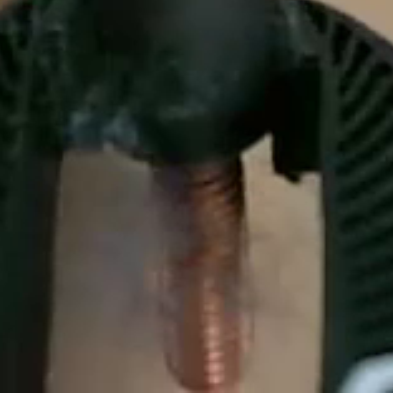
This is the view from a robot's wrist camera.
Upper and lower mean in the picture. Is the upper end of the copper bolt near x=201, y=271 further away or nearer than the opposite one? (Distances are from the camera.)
nearer
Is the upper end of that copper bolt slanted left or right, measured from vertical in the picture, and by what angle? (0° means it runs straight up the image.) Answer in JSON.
{"direction": "left", "degrees": 1}
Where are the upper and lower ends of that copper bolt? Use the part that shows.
x=200, y=160 and x=202, y=390
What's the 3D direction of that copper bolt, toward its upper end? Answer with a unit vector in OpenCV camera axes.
[-0.02, -0.70, -0.71]
